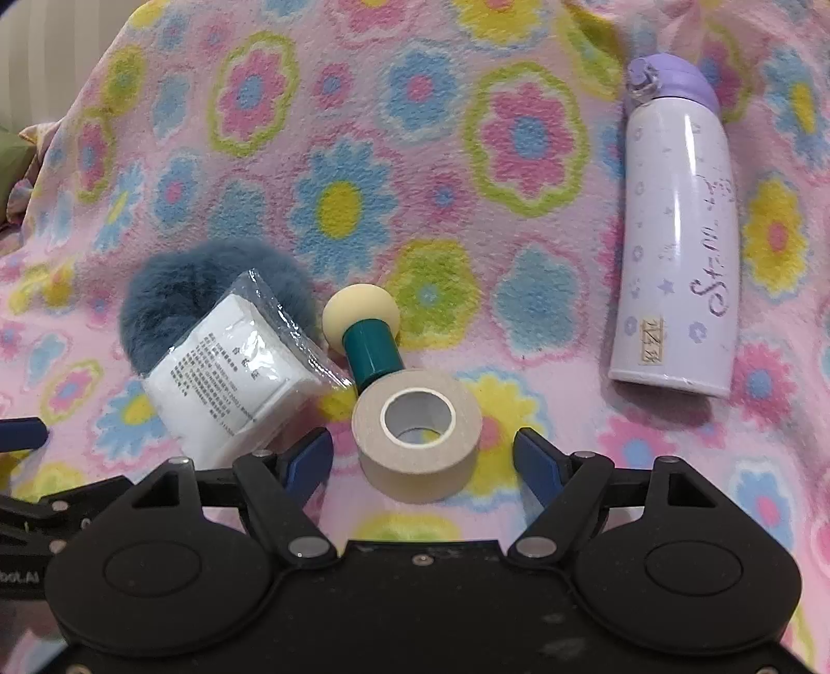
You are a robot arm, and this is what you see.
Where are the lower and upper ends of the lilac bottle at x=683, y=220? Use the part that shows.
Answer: x=672, y=389 and x=660, y=54
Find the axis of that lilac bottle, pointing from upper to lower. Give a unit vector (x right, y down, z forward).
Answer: [-0.19, 0.98, -0.06]
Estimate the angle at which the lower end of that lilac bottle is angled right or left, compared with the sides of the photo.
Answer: right by 2°
